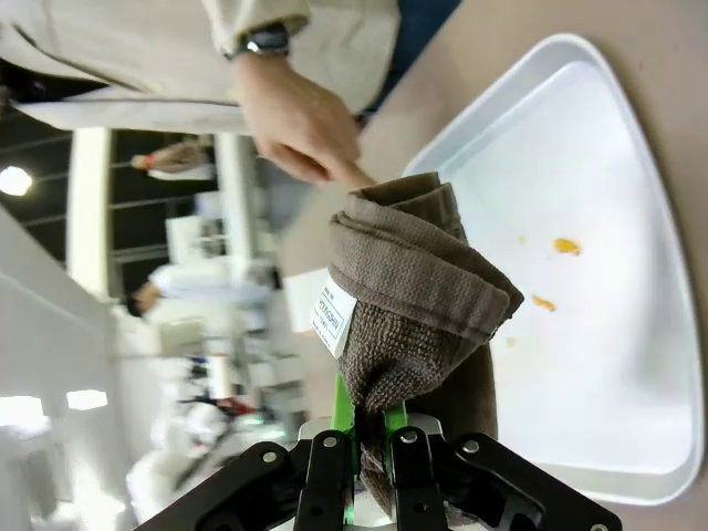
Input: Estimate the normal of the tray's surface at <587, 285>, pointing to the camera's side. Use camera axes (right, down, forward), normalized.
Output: x=-0.91, y=0.12, z=-0.40
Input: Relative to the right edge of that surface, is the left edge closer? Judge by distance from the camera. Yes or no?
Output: No.
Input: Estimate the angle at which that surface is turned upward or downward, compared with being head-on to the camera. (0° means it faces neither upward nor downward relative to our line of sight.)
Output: 10° down.
